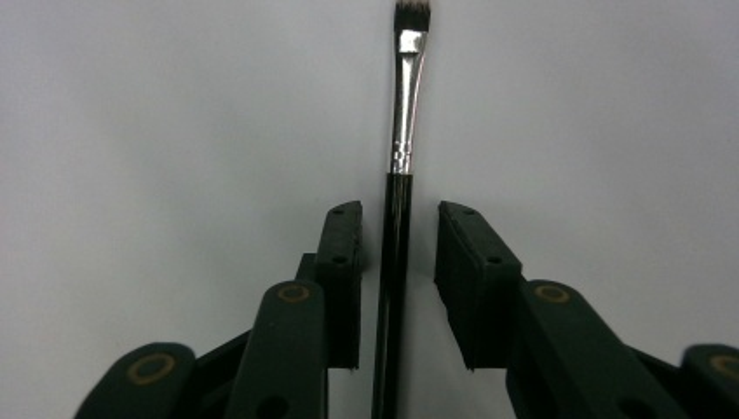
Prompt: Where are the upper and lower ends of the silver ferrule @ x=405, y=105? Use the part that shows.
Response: x=411, y=31 and x=400, y=174

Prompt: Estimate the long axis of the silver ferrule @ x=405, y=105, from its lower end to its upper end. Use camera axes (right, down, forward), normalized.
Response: [0.08, -1.00, -0.04]

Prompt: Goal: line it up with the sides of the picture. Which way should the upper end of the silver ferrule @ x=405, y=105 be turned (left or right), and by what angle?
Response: Turn it left by 5 degrees

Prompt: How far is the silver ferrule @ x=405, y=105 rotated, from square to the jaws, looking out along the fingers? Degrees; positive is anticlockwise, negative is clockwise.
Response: -4

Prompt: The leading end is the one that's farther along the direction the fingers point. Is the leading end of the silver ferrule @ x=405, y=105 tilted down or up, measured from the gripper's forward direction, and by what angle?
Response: Up by 75 degrees

